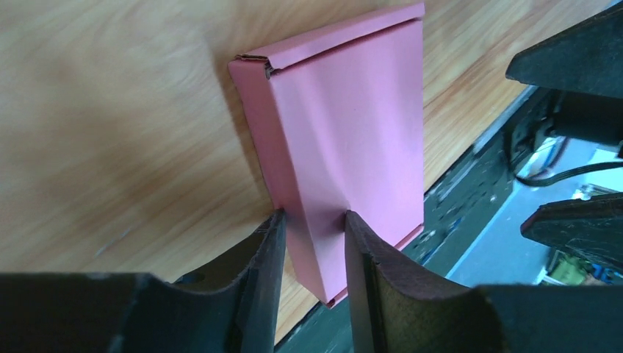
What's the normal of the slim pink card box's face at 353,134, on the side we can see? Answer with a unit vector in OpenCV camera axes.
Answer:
[0.61, 0.32, -0.73]
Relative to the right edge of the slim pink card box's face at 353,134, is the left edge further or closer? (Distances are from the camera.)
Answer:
Closer
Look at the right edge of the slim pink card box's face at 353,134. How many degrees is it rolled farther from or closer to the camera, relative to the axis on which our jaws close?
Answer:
38° farther
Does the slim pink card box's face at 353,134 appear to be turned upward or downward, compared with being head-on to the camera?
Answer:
Down
